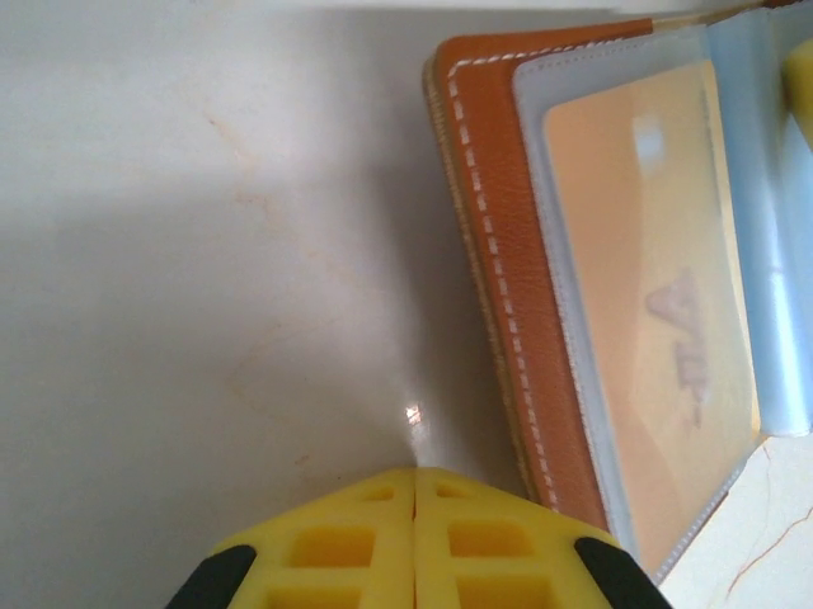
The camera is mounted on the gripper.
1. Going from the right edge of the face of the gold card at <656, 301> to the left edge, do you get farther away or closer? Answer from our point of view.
Closer
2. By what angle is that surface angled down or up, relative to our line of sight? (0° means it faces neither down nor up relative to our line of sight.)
Down by 3 degrees
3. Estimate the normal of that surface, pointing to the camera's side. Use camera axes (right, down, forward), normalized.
x=0.58, y=0.03, z=-0.82
